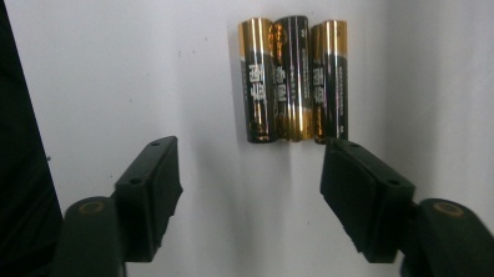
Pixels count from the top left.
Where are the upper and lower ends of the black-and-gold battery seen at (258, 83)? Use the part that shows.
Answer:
(252, 18) and (264, 142)
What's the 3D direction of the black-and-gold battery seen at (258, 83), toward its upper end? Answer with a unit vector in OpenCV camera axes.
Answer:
x=-0.11, y=-0.98, z=-0.15
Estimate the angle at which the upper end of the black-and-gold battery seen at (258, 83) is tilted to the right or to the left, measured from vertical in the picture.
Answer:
6° to the left
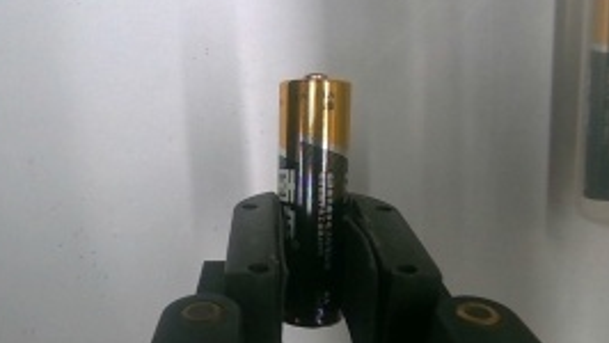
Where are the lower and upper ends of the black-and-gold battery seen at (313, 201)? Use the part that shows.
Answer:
(313, 326) and (314, 74)
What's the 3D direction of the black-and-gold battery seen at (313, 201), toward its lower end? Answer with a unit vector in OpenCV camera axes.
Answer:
x=0.01, y=0.96, z=0.26
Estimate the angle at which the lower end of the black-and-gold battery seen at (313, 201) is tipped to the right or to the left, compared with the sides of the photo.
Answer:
0°
